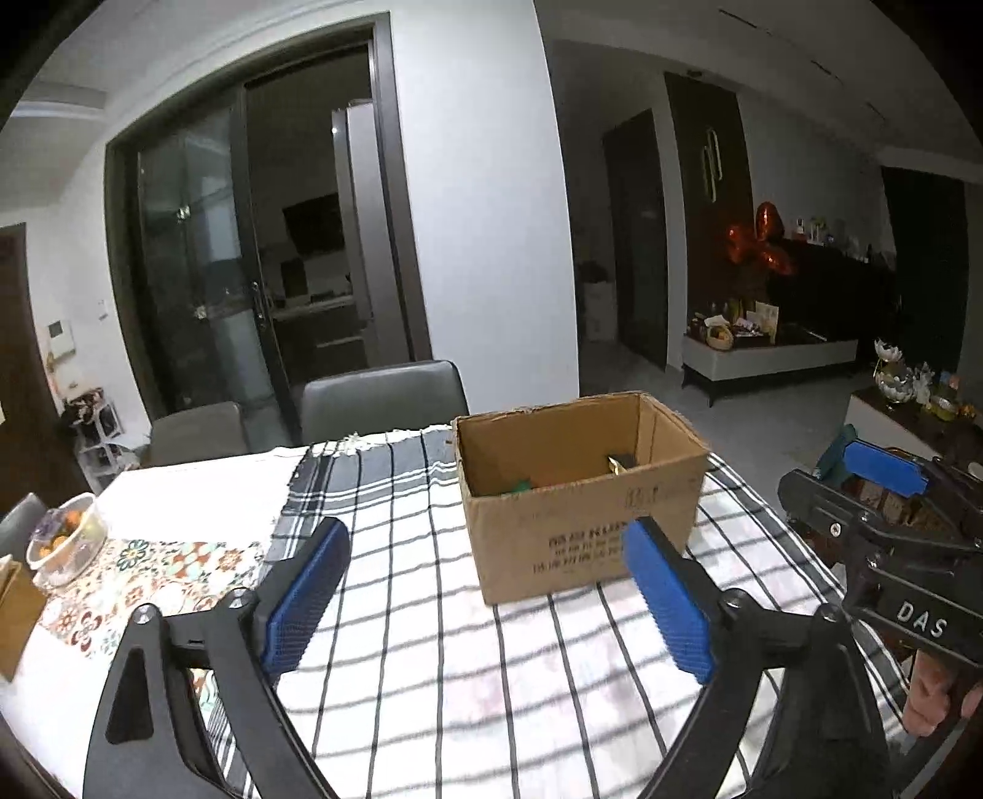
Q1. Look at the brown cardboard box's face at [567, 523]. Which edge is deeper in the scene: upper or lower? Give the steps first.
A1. Normal (right, down, forward): [0.14, 0.42, -0.90]
Result: the lower edge

